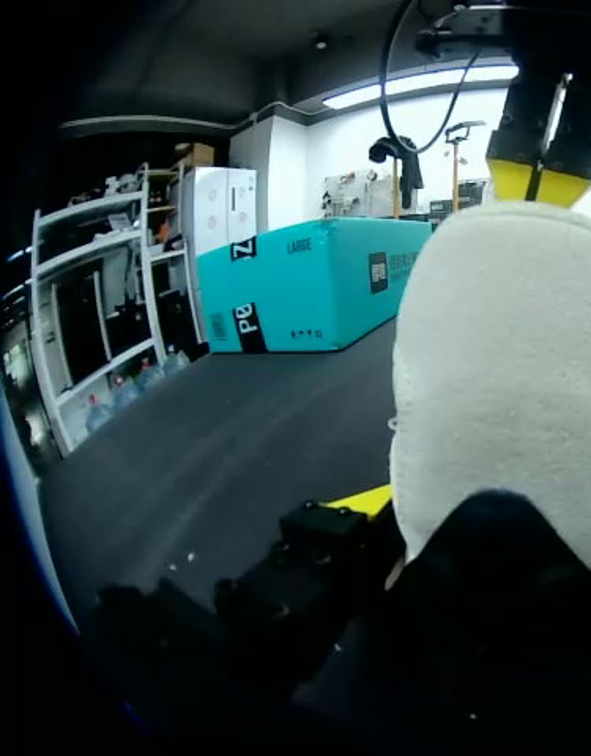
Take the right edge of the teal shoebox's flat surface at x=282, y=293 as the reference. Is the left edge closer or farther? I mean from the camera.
farther

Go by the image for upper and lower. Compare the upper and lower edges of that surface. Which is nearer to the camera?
the upper edge

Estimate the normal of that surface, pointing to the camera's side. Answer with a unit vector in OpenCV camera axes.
[-0.59, 0.42, -0.69]

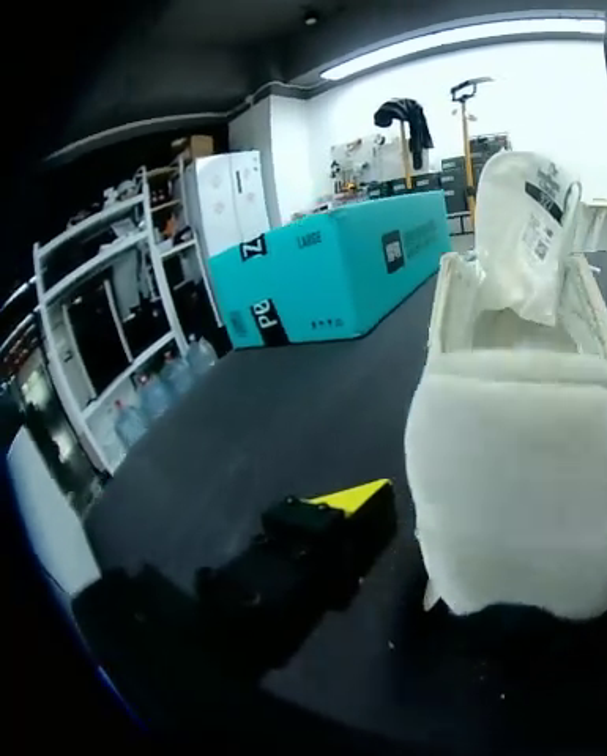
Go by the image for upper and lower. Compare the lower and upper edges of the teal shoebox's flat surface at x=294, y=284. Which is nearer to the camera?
the upper edge

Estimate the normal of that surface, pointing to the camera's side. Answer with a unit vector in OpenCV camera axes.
[-0.57, 0.55, -0.61]

